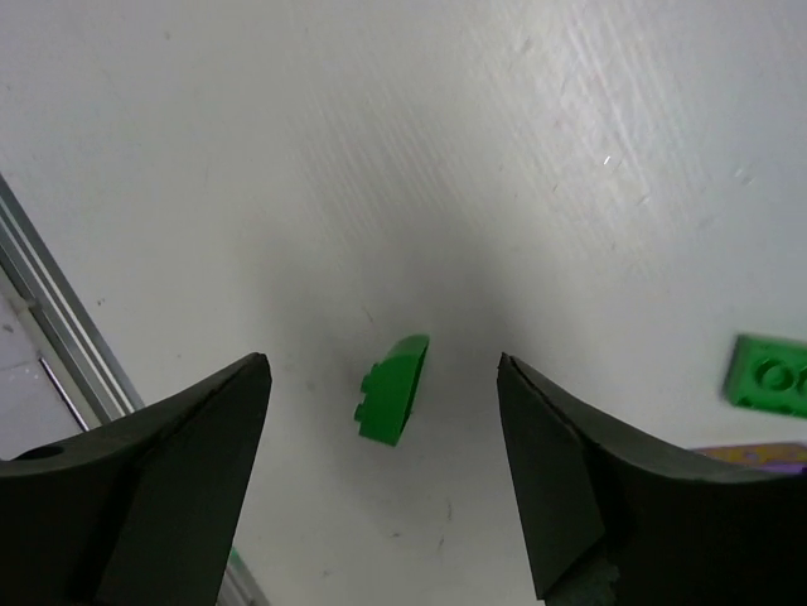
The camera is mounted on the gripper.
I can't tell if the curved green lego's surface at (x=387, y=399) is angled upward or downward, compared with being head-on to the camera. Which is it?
down
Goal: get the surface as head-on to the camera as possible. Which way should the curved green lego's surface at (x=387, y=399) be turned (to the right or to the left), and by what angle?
turn it right by 15°
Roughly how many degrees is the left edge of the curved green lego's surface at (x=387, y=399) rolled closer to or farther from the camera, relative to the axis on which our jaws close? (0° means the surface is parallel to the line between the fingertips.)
farther by 12°
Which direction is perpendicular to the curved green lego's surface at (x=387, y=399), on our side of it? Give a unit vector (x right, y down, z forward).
(-0.21, 0.19, -0.96)
